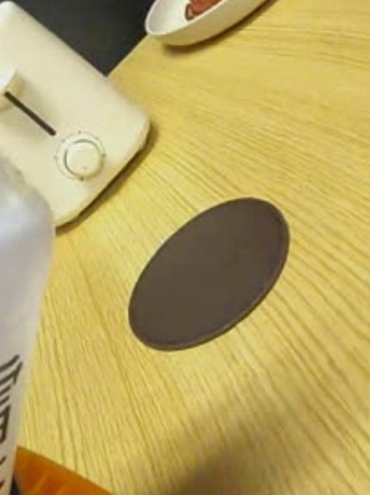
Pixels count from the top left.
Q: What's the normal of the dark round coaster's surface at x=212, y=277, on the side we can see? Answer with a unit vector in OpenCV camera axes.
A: [-0.57, -0.59, -0.57]
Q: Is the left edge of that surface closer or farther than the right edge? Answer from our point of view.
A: Farther
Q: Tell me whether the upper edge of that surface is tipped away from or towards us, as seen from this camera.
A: Away from us
